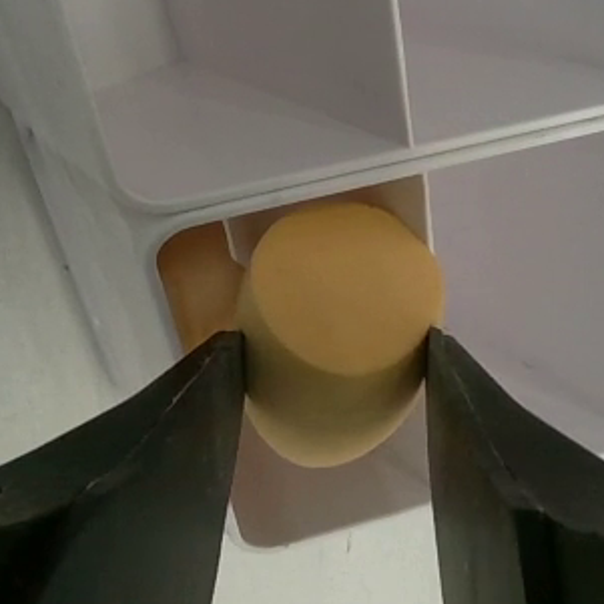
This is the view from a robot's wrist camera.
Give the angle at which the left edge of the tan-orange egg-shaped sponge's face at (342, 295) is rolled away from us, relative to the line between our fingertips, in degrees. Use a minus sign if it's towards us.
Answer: -6
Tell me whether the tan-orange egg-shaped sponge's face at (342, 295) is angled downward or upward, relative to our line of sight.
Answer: up
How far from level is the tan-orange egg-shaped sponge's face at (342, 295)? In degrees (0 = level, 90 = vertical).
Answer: 60 degrees
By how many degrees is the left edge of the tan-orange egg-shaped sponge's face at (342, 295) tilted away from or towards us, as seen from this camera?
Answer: towards by 5 degrees
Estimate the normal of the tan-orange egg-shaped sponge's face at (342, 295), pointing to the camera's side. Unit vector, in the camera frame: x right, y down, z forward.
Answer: [0.04, -0.44, -0.90]
